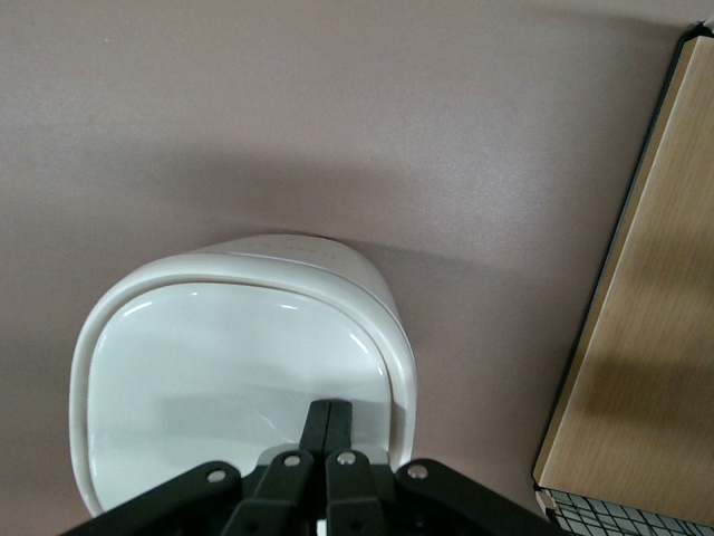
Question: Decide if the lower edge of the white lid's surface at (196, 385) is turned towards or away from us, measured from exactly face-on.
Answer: Away.

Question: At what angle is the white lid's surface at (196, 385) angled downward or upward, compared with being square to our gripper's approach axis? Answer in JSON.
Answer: {"direction": "down", "degrees": 2}

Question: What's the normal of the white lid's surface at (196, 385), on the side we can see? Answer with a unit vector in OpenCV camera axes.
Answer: [-0.05, 0.16, -0.99]

